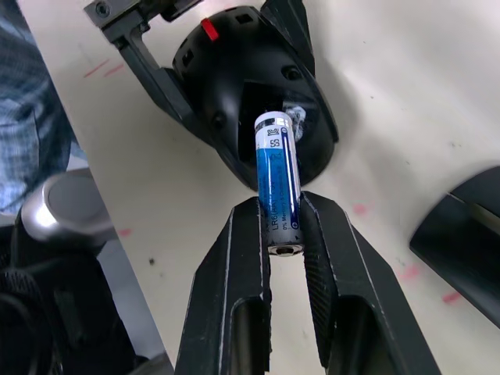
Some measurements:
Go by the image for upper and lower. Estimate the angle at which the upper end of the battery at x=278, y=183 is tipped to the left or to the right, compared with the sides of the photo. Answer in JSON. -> {"direction": "left", "degrees": 6}
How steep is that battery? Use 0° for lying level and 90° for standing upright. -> 25 degrees
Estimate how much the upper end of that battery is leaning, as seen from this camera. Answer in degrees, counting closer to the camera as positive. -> -37
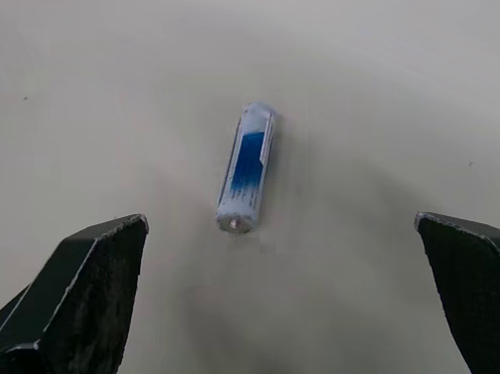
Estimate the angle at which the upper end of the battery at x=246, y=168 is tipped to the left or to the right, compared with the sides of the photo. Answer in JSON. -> {"direction": "right", "degrees": 11}
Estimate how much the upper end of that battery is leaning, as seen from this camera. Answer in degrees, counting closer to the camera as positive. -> -37
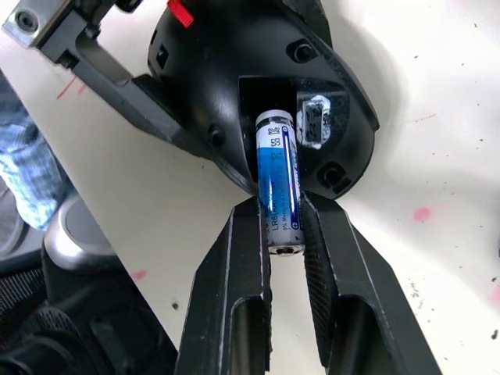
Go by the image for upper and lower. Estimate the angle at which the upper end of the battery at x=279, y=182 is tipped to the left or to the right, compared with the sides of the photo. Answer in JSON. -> {"direction": "left", "degrees": 4}
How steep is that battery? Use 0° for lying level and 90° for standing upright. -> 25 degrees
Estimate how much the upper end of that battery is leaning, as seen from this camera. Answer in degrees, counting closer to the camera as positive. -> -28
